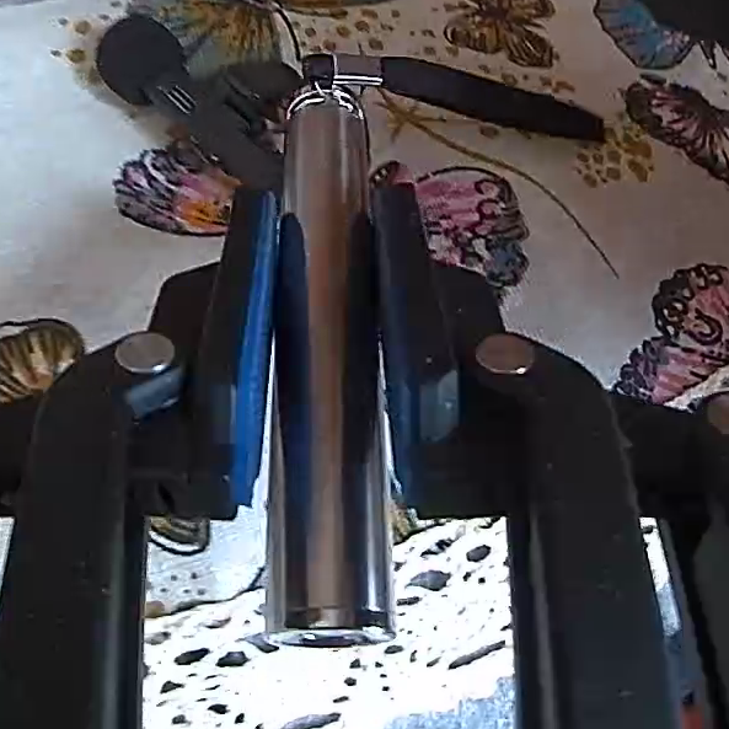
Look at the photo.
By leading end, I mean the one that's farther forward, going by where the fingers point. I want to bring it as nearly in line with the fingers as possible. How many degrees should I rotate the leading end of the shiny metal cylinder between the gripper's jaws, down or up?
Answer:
turn it 22° down
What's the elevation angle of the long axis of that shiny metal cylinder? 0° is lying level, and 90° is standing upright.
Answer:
9°
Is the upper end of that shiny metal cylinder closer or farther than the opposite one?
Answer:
farther
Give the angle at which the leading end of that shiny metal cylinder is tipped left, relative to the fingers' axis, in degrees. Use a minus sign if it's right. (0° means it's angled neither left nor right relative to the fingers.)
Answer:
0
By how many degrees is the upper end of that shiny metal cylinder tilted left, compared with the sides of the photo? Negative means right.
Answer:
0
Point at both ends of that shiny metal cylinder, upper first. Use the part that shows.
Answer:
(325,85) and (326,643)
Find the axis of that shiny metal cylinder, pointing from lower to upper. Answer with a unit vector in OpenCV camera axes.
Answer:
x=-0.03, y=-0.89, z=0.45
